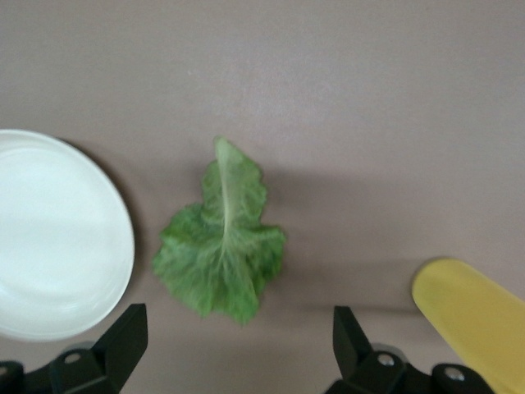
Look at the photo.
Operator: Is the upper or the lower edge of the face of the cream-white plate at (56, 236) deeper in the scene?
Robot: Lower
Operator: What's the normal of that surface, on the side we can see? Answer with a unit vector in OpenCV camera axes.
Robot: [-0.04, 0.20, -0.98]
